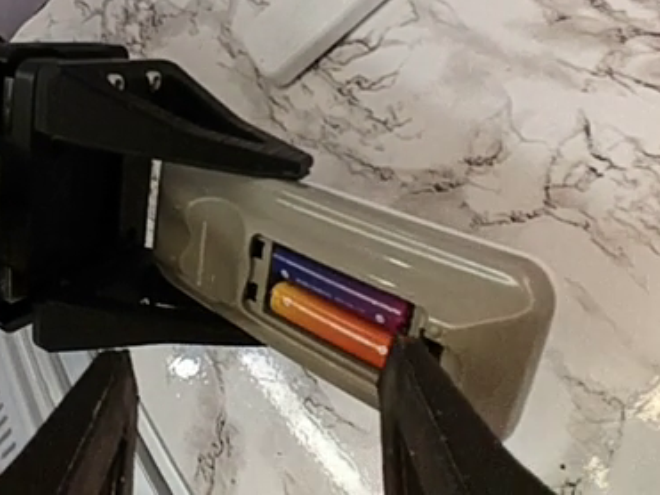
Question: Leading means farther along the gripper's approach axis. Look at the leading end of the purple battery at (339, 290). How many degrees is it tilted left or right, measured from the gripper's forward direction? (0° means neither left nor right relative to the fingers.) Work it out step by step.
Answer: Ends: left (270, 256); right (409, 322)
Axis, right to left (right, down, forward): x=-0.76, y=-0.34, z=0.56
Fingers: x=-0.12, y=-0.69, z=0.72
Result: 43 degrees left.

